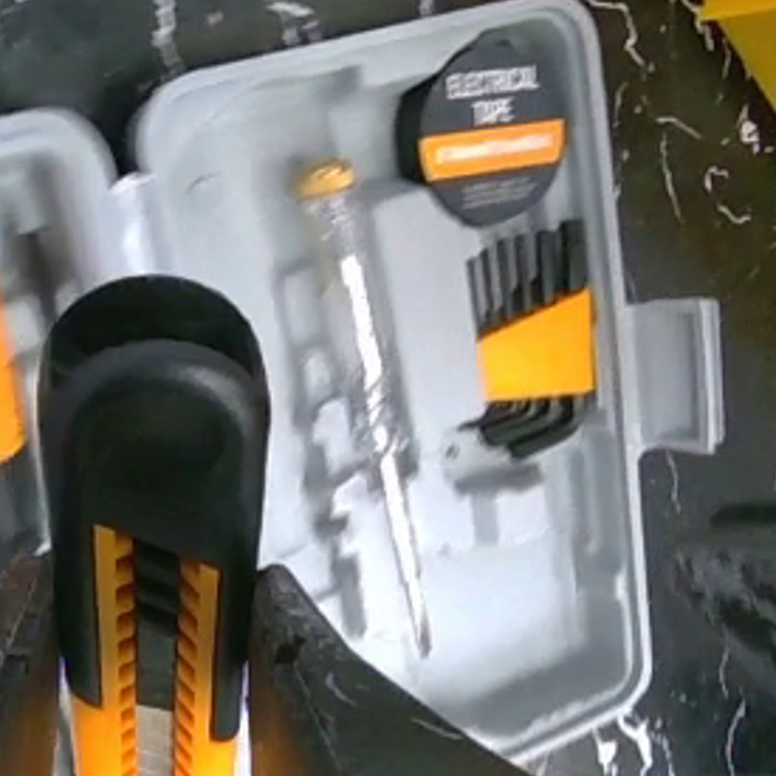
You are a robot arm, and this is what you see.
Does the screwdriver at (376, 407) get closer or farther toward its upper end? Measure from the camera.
Closer

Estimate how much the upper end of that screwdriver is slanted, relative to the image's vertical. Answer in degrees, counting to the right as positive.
-12

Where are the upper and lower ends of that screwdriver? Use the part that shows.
(324, 162) and (426, 653)

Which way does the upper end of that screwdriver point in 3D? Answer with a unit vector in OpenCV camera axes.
[-0.19, -0.94, -0.29]

